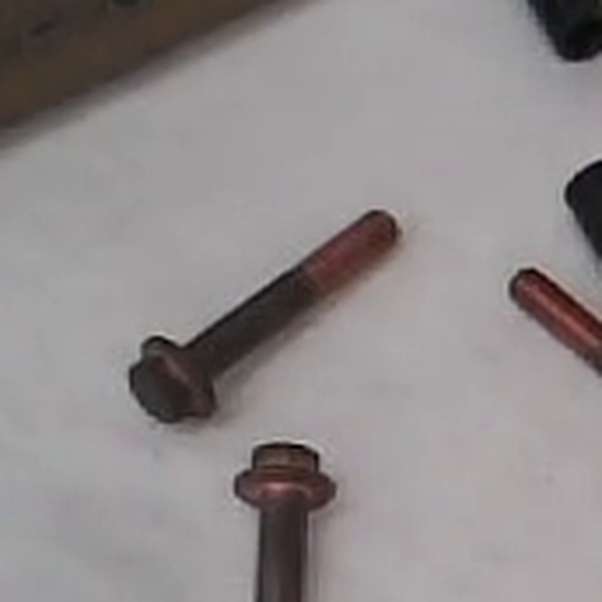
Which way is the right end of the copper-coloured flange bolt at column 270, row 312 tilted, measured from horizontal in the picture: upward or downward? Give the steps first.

Ends: right column 397, row 222; left column 139, row 403
Result: Upward.

